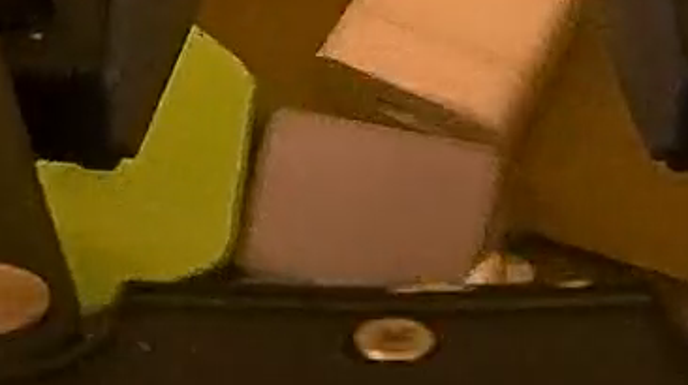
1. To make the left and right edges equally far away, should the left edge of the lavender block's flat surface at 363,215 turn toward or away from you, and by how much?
Turn it 10° toward me
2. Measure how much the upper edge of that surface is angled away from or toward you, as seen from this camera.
8° away
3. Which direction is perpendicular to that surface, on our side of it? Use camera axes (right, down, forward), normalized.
x=-0.19, y=-0.15, z=-0.97
